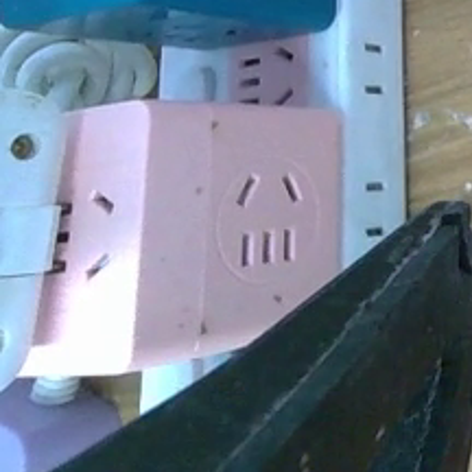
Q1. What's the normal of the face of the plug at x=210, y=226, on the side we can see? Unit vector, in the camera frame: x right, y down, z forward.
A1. (0.64, -0.03, -0.77)

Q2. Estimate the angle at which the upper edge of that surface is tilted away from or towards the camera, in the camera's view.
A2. Away from the camera by 3 degrees.

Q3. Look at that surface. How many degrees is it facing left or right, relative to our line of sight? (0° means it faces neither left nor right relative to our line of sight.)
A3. Right by 38 degrees.

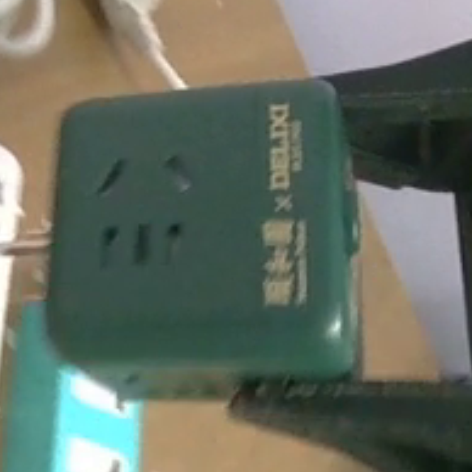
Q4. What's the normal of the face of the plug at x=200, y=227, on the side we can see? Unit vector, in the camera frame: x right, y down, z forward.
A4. (-0.15, -0.31, -0.94)

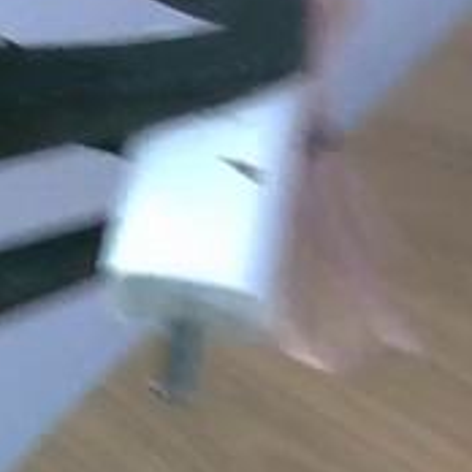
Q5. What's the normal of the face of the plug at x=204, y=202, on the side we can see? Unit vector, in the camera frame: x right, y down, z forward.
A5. (-0.15, -0.43, -0.89)

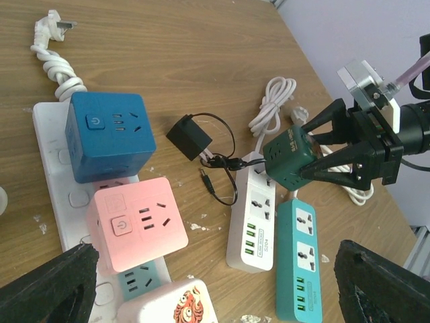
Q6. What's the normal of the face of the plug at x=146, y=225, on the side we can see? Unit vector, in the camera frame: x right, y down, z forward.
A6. (0.50, -0.40, -0.77)

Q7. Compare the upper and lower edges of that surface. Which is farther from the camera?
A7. The upper edge.

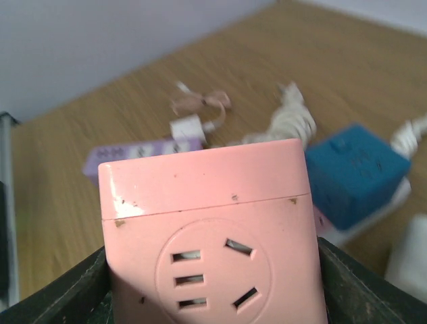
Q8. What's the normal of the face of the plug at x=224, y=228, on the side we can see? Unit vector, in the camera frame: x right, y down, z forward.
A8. (0.01, -0.06, -1.00)

